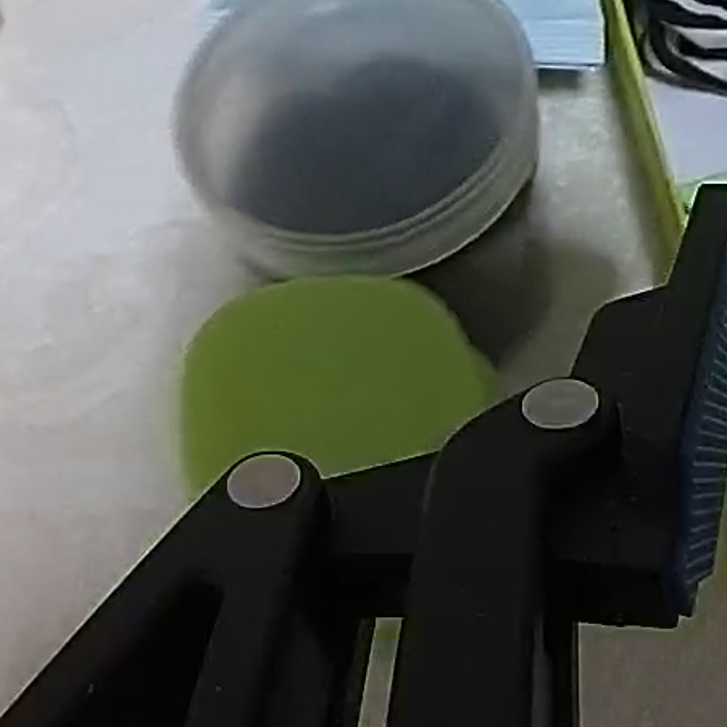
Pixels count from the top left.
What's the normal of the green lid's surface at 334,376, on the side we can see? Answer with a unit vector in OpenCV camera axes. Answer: x=-0.21, y=-0.41, z=-0.89
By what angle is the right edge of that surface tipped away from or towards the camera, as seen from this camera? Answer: 15 deg towards
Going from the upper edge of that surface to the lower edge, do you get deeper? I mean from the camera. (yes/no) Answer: no
